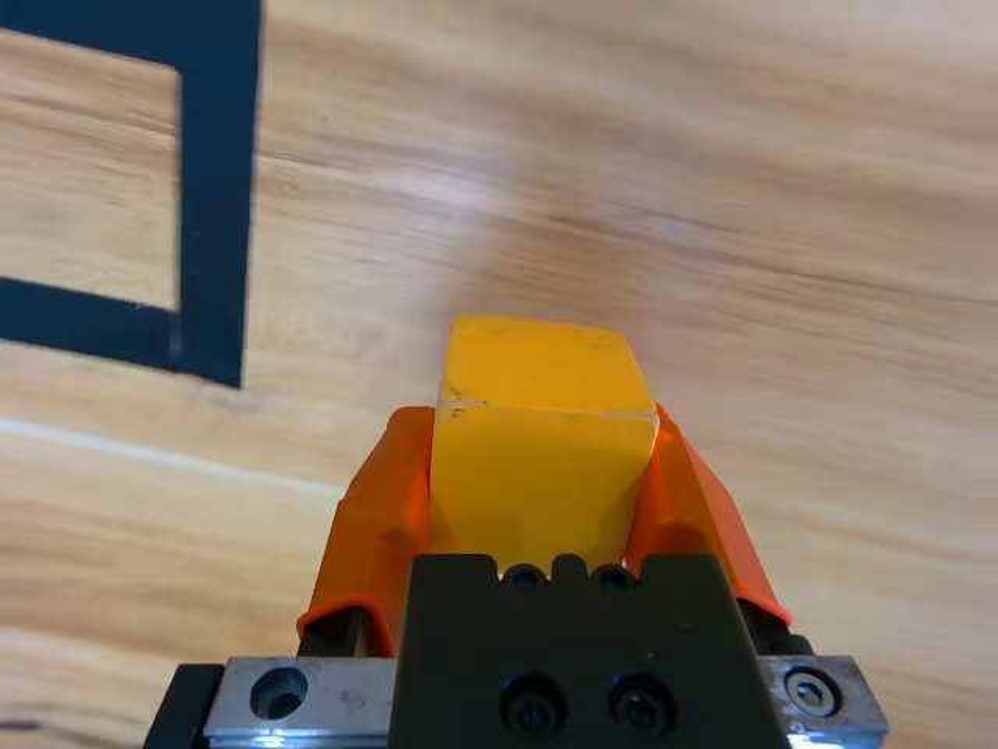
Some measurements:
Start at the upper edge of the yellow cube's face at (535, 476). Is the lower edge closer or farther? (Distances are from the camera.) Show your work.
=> Normal (right, down, forward): x=0.01, y=0.43, z=-0.90
Result: farther
